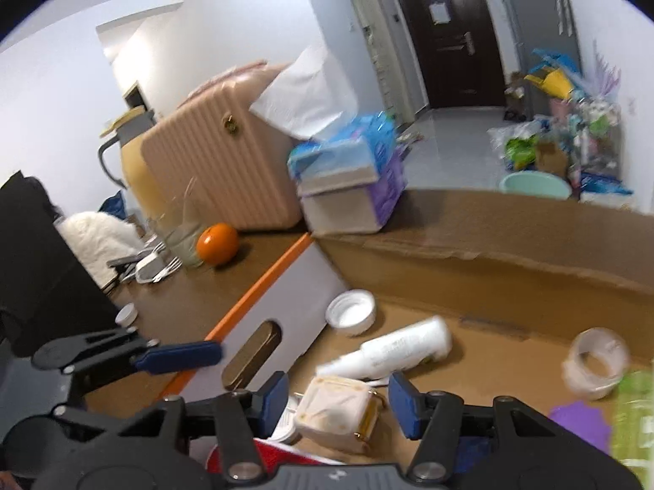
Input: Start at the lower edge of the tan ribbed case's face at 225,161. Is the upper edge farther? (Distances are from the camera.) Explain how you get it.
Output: Normal (right, down, forward): (-0.44, 0.58, -0.68)
Result: No.
